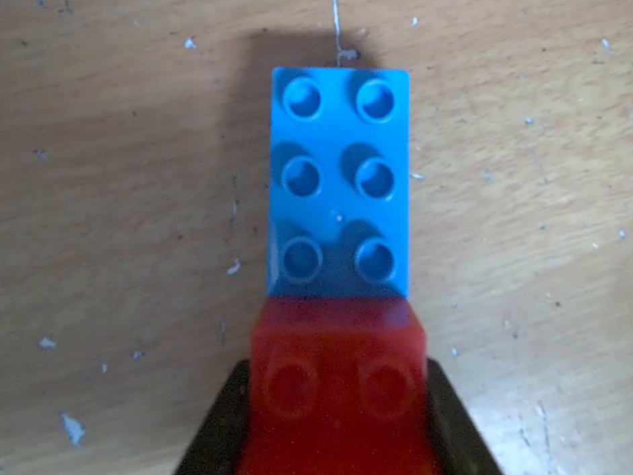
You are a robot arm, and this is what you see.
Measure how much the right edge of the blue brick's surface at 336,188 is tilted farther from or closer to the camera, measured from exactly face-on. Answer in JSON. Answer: {"direction": "farther", "degrees": 2}
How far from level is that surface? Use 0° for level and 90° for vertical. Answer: 1°
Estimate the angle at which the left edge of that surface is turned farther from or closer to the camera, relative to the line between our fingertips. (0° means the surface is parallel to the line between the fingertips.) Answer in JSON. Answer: {"direction": "closer", "degrees": 1}
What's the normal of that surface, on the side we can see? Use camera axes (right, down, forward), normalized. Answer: x=-0.01, y=0.17, z=-0.99
